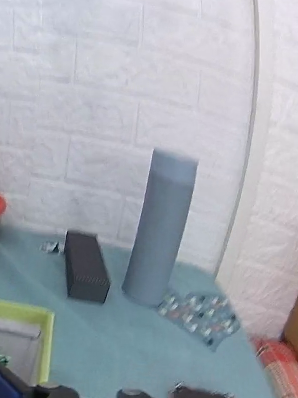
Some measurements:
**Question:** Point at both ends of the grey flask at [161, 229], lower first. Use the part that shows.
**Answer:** [141, 304] and [174, 153]

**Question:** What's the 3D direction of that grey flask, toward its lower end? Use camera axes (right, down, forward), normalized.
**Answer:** (-0.21, 0.96, 0.19)

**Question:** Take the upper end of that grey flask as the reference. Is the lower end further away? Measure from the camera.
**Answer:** Yes.

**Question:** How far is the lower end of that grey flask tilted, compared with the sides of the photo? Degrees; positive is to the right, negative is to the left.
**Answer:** -12

